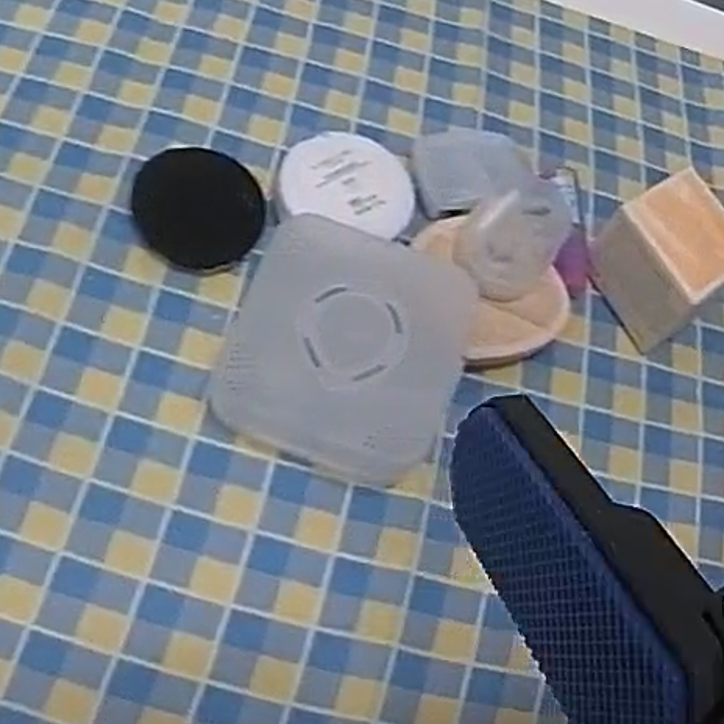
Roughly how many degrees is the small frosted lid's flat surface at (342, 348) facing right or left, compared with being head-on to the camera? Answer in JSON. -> {"direction": "right", "degrees": 11}
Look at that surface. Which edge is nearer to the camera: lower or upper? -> The lower edge
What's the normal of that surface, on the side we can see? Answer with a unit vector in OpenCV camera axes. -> (0.19, -0.34, -0.92)
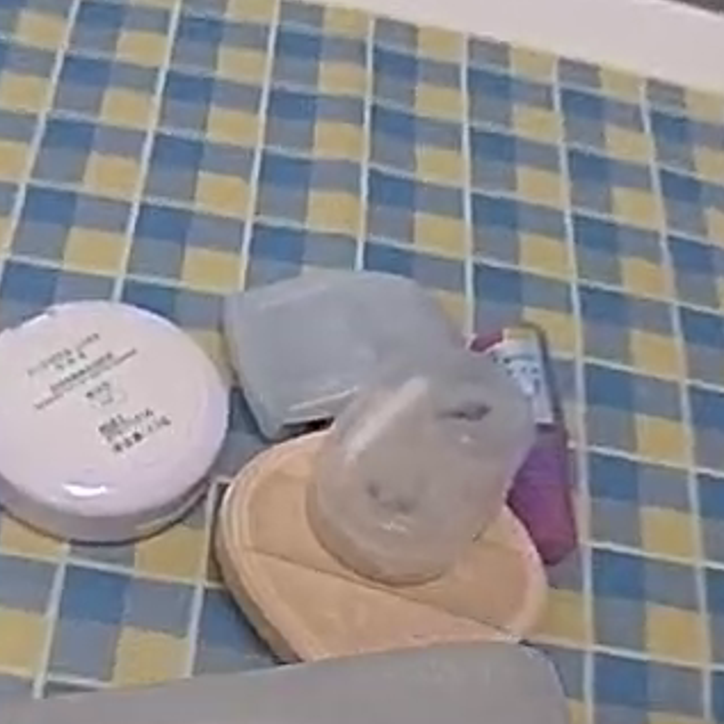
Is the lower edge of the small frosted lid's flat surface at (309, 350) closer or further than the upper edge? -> Closer
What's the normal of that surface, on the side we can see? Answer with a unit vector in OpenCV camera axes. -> (0.13, -0.58, -0.81)
